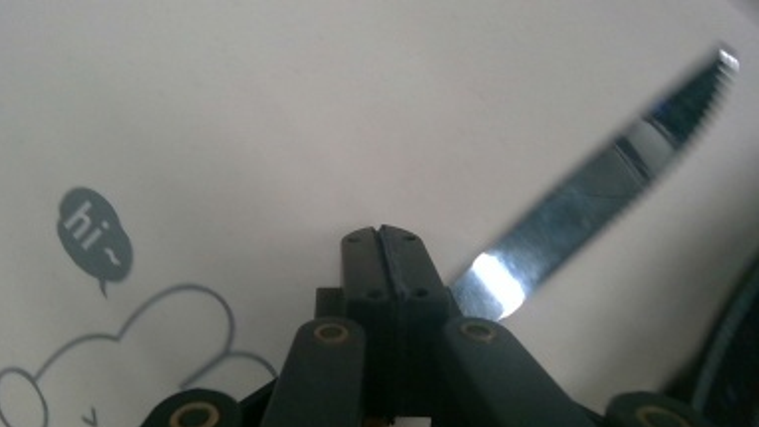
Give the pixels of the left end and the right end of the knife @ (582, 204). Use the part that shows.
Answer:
(466, 313) and (740, 57)
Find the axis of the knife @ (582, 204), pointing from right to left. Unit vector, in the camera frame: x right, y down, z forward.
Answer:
[-0.72, 0.68, -0.10]
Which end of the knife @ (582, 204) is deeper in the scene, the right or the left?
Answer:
The right end
